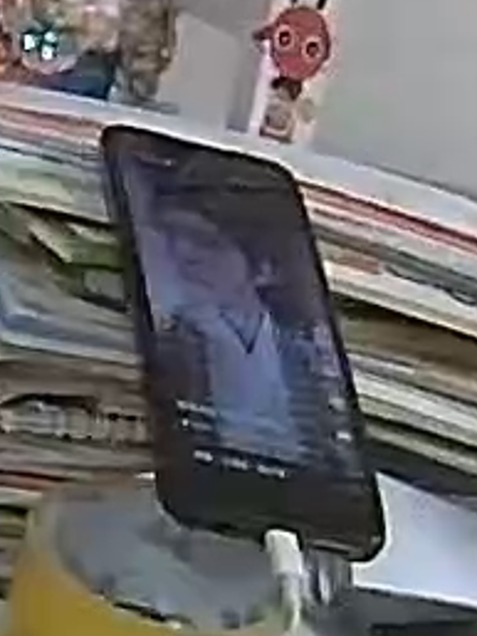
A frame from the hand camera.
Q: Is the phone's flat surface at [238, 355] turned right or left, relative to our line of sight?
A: right
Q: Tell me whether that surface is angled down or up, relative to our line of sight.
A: up
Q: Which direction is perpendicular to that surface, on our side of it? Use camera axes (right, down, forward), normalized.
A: (0.38, -0.67, -0.64)
